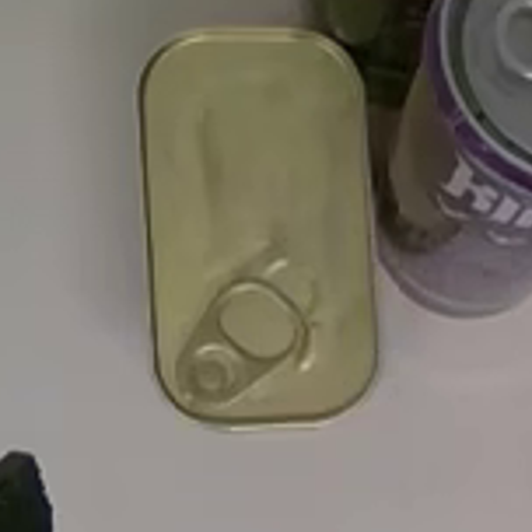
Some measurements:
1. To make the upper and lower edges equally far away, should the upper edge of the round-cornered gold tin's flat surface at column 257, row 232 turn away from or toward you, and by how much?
Turn it 10° toward me
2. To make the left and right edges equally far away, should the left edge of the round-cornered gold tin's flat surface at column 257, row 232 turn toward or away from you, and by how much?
Turn it 1° toward me
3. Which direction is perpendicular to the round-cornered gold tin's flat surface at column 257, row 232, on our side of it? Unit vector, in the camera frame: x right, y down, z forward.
(-0.02, -0.16, -0.99)
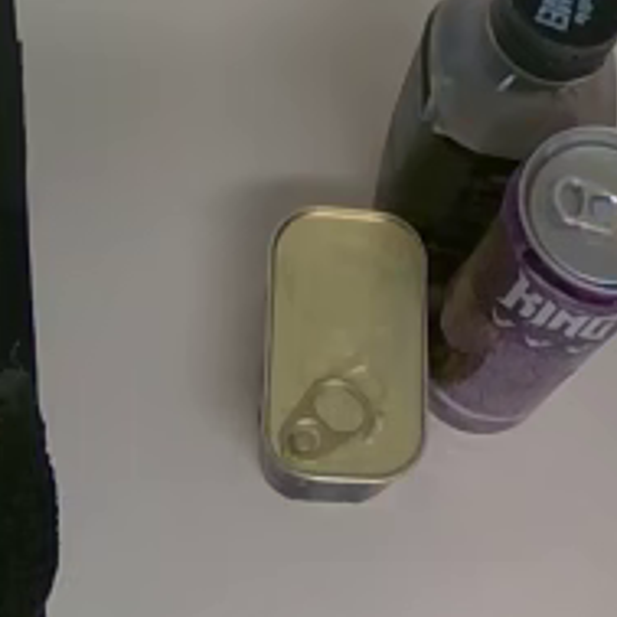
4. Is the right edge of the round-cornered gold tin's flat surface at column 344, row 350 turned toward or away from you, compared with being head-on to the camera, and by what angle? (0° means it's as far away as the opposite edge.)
7° away
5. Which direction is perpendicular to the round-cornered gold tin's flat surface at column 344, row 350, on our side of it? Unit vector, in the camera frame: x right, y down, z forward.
(0.09, -0.32, -0.94)
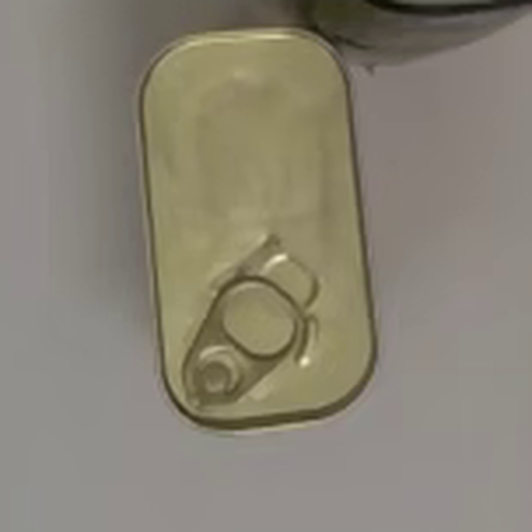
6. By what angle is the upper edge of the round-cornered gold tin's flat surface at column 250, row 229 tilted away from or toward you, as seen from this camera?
1° toward
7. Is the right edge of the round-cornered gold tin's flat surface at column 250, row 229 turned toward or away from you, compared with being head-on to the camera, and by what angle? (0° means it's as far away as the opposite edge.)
3° away
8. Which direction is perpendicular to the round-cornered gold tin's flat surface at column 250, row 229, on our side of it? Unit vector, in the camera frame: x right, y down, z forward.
(0.06, 0.04, -1.00)
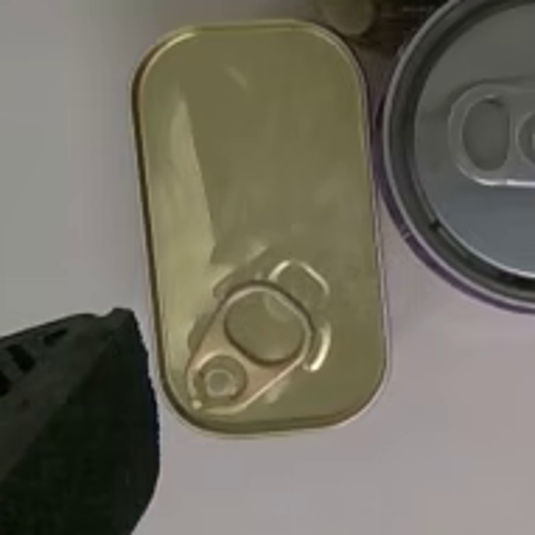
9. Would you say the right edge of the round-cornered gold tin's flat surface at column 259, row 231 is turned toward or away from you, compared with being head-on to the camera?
Toward
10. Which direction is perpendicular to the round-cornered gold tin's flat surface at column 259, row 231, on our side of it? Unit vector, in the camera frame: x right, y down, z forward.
(-0.15, 0.07, -0.99)
